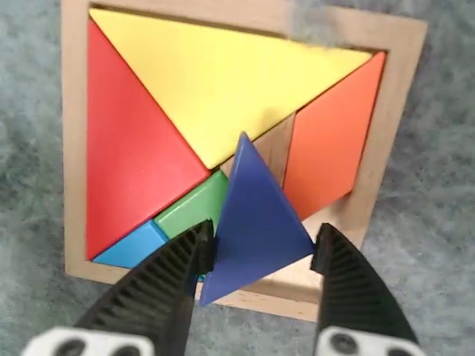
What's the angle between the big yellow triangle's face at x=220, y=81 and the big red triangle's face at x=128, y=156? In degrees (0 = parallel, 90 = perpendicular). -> 2 degrees
